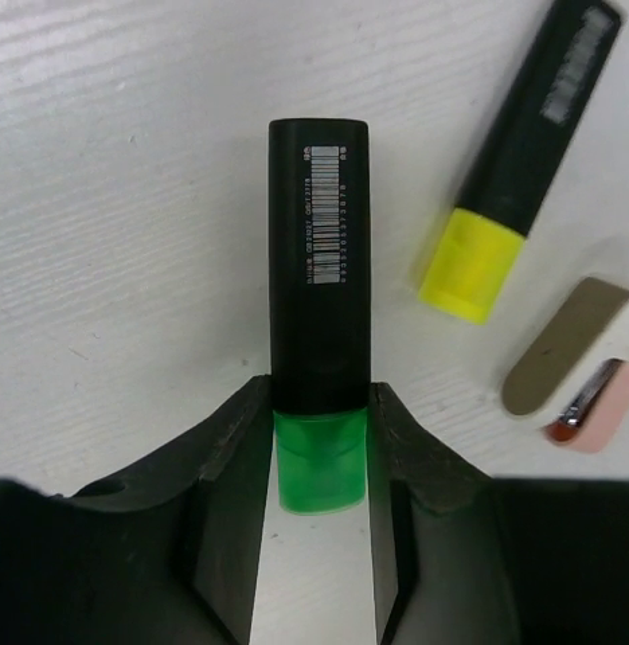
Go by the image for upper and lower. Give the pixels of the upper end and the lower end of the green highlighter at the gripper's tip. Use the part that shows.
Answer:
(313, 118) and (324, 513)
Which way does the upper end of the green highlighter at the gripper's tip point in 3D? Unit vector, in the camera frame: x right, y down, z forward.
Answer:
x=-0.03, y=-0.97, z=-0.24
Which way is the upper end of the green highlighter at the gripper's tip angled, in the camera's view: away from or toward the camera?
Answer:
toward
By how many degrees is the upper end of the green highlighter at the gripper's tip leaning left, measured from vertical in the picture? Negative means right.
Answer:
2
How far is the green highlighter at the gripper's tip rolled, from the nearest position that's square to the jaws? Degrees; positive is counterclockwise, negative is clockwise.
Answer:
1
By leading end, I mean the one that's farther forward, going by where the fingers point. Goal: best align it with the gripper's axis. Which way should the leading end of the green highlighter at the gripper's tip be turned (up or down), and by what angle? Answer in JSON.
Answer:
{"turn": "down", "degrees": 54}
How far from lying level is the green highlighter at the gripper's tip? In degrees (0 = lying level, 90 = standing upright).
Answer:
5 degrees
